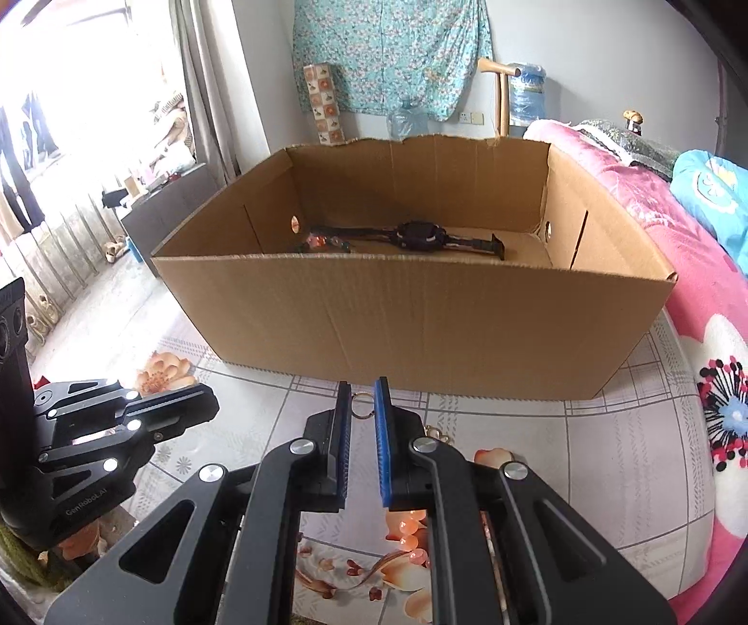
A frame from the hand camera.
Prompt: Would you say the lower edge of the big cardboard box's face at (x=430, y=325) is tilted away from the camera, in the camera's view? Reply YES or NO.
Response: YES

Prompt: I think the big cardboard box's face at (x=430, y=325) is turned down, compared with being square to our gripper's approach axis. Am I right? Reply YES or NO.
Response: YES

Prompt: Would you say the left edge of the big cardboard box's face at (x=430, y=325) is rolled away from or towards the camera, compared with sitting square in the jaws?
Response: away from the camera

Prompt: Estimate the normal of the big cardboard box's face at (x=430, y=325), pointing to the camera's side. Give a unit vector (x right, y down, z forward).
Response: [-0.19, 0.75, -0.63]

